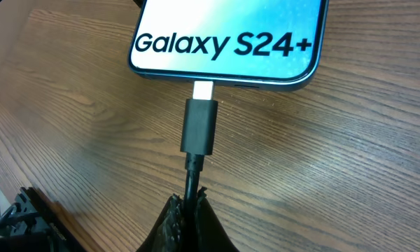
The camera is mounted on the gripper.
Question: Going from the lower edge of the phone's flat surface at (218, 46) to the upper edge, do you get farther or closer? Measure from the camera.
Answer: farther

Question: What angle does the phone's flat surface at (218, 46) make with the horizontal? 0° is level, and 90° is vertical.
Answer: 10 degrees

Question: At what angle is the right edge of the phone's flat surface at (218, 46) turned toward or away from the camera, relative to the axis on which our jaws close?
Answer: toward by 17 degrees

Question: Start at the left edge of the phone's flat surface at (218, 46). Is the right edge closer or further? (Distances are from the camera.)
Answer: closer

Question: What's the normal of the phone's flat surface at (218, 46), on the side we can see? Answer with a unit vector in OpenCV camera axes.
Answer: (-0.24, -0.20, -0.95)

